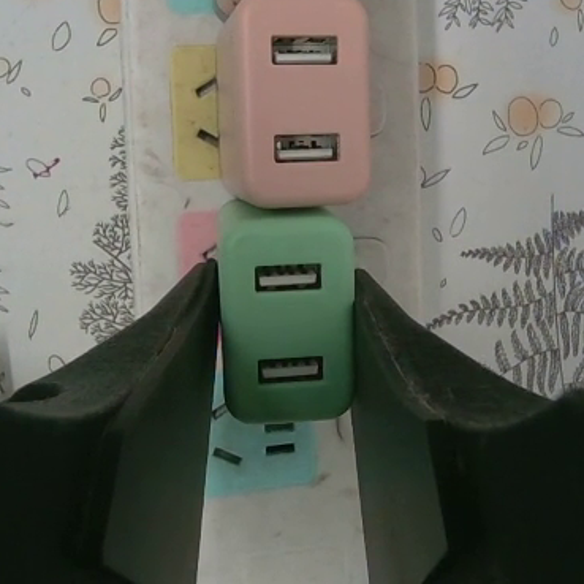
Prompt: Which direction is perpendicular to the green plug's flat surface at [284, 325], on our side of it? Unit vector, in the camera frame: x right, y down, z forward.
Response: (0.06, 0.22, -0.97)

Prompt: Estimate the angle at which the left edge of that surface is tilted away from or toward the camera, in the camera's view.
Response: Toward by 3°.

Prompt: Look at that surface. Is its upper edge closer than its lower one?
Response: Yes.

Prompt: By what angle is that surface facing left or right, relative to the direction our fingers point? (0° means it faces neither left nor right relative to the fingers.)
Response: Right by 4°.

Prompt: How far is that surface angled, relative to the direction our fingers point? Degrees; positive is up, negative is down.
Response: 45

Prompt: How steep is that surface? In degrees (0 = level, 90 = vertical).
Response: 7°.

